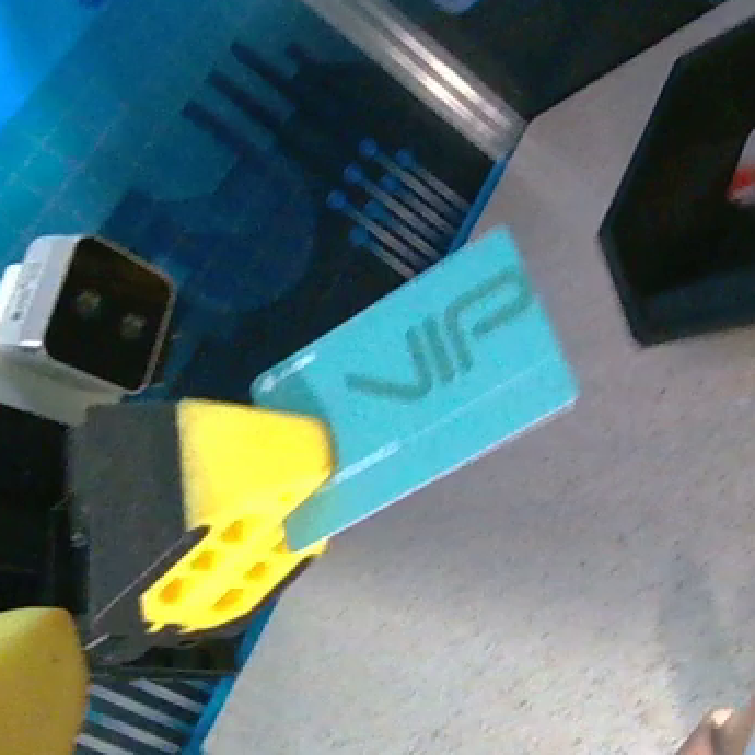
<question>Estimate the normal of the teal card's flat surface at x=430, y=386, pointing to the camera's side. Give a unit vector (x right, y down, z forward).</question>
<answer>(-0.54, -0.29, -0.79)</answer>
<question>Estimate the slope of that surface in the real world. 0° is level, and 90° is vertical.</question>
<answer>35°.</answer>
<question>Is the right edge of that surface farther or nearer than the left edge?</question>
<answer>Nearer.</answer>
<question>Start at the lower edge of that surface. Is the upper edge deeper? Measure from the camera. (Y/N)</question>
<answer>Y</answer>
